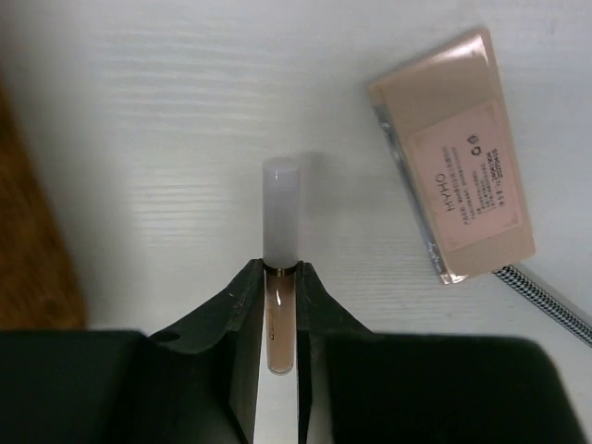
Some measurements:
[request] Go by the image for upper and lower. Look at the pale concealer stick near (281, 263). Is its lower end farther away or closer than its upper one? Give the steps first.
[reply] Ends: lower (279, 374); upper (283, 157)
Axis, upper to lower (right, down, forward): [-0.03, 0.89, 0.45]
Result: farther away
